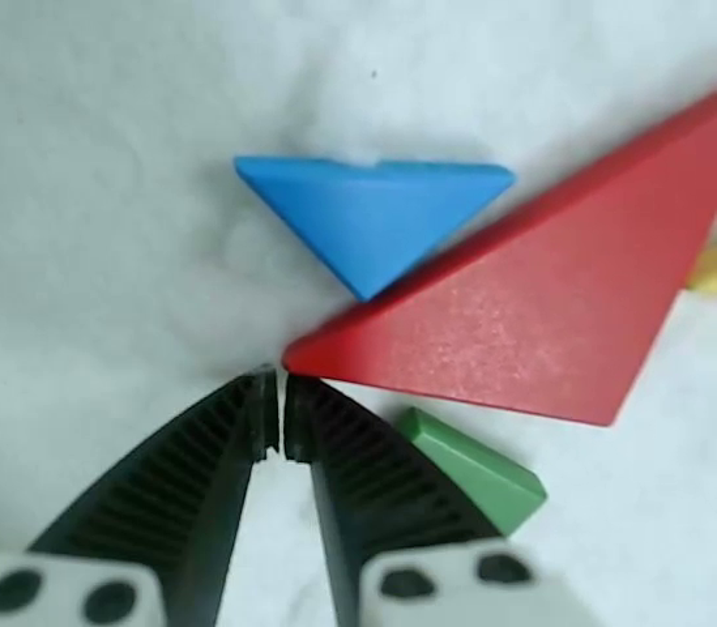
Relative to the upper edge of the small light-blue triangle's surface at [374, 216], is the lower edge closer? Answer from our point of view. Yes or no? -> No.
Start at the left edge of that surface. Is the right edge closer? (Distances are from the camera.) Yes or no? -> No.
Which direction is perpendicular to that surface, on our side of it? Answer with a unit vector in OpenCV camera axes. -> x=0.21, y=0.44, z=-0.87
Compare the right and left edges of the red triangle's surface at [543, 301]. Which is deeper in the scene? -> The right edge.
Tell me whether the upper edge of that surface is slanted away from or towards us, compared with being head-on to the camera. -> Towards us.
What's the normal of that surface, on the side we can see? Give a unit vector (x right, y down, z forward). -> x=0.10, y=0.39, z=-0.92
